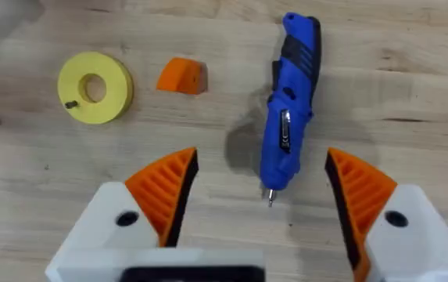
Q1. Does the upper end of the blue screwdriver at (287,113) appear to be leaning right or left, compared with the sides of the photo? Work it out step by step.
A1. Ends: upper (308,15); lower (268,206)
Result: Right.

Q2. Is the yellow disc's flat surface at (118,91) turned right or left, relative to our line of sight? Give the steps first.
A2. Normal (right, down, forward): x=-0.15, y=0.14, z=-0.98
Result: Left.

